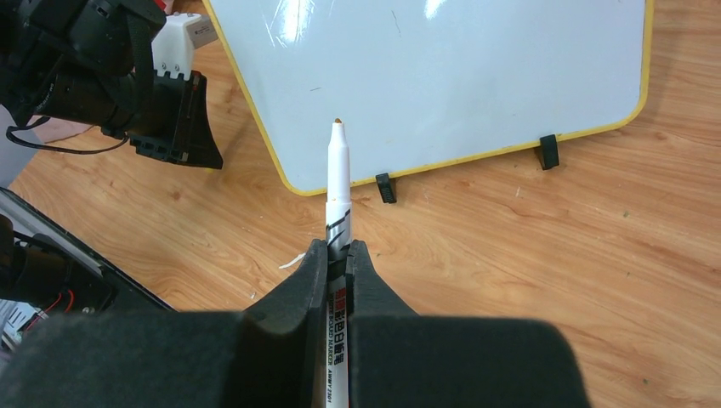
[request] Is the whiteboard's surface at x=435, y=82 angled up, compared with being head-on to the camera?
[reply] nope
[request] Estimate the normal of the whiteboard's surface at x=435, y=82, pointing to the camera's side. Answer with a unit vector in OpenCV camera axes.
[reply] (-0.12, 0.51, -0.85)
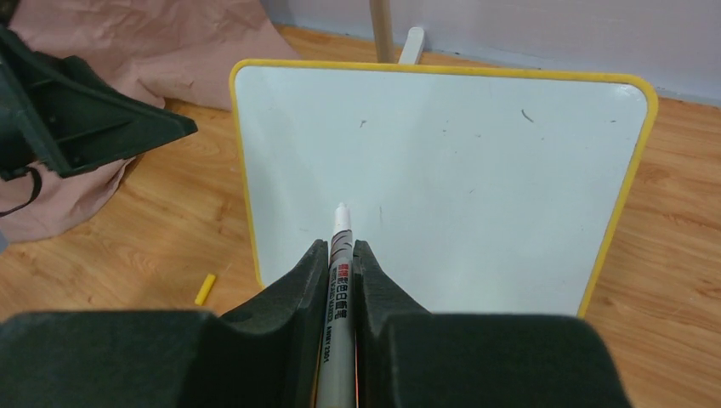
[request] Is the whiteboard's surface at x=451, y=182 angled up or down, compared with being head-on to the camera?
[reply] down
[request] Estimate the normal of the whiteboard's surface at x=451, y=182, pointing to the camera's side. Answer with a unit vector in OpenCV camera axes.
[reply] (-0.31, 0.38, -0.87)
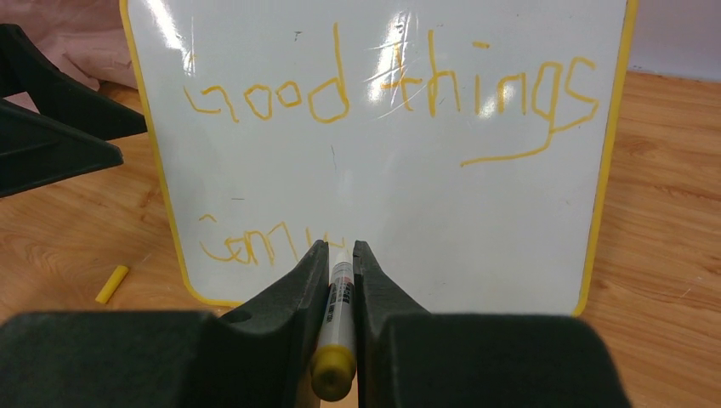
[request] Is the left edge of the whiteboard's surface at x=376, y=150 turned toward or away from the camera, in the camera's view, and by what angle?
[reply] away by 7 degrees
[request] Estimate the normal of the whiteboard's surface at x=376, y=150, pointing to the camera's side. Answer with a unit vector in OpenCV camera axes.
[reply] (-0.17, 0.34, -0.93)
